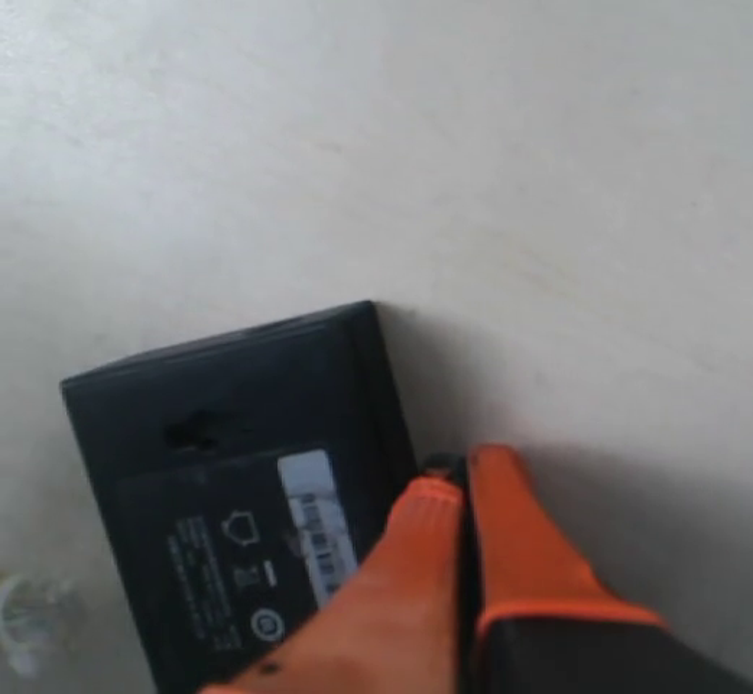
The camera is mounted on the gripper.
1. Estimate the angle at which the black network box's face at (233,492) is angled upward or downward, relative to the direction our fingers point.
12 deg upward.
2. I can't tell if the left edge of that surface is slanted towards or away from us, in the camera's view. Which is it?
Away from us.
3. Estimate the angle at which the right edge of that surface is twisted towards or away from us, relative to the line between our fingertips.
12 deg towards us.
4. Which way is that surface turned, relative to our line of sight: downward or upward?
Downward.
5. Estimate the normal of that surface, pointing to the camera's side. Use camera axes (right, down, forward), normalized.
x=-0.31, y=0.18, z=-0.93
